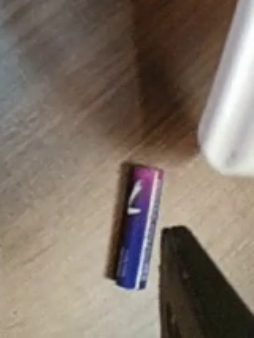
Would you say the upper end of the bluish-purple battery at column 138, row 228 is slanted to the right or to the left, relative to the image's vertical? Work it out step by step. Ends: upper column 148, row 167; lower column 127, row 288
Result: To the right.
